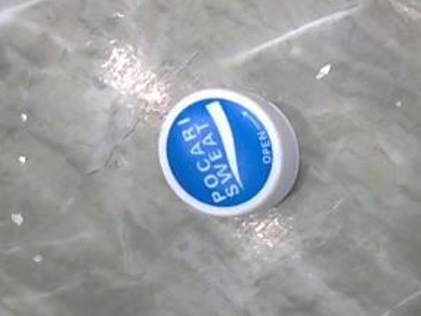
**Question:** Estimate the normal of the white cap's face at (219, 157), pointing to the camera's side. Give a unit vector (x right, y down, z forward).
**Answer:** (-0.31, 0.01, -0.95)

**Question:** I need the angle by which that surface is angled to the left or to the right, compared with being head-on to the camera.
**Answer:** 17° to the left.

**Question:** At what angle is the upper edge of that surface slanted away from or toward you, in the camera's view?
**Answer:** 1° toward me.

